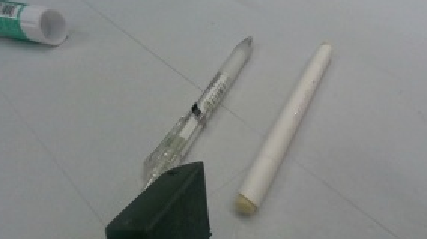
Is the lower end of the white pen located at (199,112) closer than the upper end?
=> yes
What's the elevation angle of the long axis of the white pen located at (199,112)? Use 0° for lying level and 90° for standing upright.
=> 0°
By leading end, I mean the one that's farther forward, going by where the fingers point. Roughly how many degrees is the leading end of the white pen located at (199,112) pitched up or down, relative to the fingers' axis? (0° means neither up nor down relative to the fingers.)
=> 33° up
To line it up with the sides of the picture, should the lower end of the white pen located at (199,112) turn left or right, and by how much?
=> turn it 36° right
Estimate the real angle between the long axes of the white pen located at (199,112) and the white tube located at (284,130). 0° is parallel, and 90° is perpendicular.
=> 2°
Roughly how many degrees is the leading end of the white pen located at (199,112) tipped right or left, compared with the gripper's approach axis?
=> 20° right
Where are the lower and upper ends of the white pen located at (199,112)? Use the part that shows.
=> (144,188) and (253,39)
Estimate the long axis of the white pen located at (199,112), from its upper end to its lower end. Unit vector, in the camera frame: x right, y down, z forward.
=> x=-0.44, y=0.66, z=-0.61
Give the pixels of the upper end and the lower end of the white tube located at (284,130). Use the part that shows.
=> (327,44) and (242,213)
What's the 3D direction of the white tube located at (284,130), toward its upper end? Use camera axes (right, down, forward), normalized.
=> x=0.46, y=-0.64, z=0.61
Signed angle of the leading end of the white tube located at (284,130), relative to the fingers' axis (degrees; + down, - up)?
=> -32
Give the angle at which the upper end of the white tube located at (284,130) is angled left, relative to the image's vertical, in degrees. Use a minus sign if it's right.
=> -27
